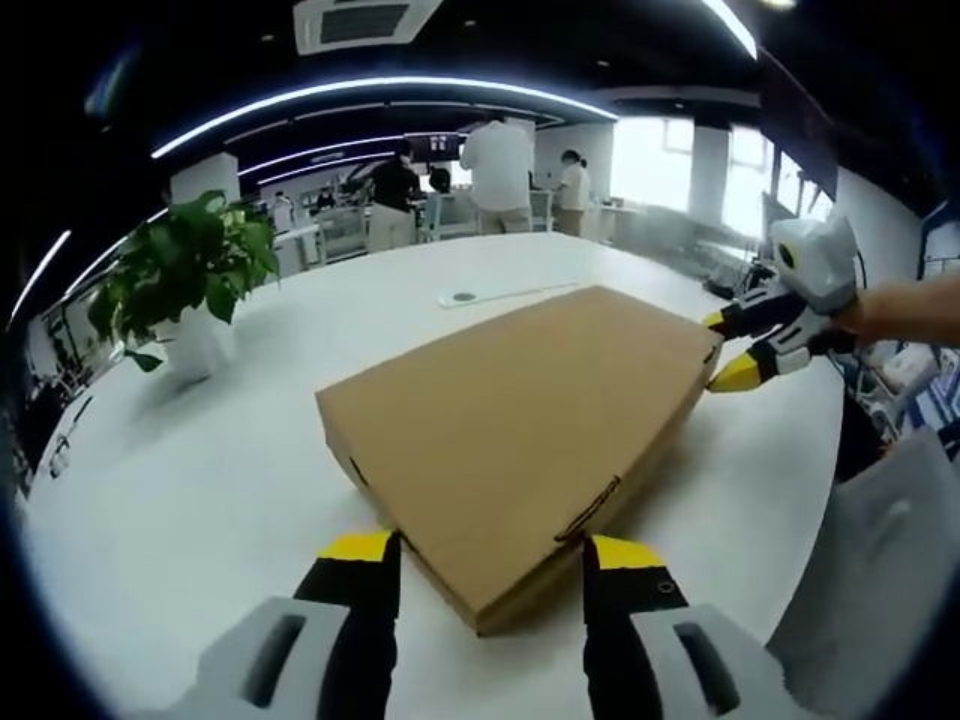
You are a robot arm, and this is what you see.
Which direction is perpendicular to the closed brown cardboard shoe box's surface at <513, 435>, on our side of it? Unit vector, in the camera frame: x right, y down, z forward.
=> (-0.01, -0.84, -0.54)
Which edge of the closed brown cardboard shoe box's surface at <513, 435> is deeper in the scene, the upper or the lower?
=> Upper
